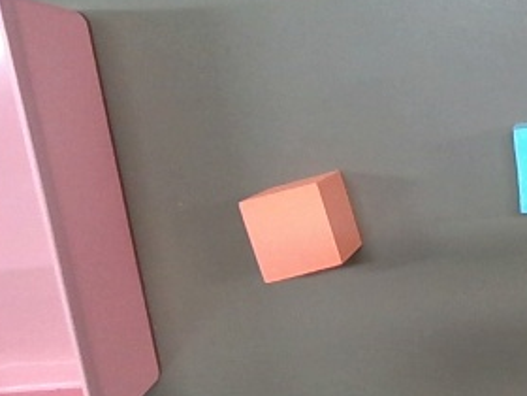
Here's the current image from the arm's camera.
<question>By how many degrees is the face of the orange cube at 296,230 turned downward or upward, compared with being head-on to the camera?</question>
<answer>Down by 12°</answer>
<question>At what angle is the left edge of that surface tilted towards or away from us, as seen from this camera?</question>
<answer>Away by 17°</answer>
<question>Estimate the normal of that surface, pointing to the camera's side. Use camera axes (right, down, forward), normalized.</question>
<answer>[-0.33, 0.15, -0.93]</answer>
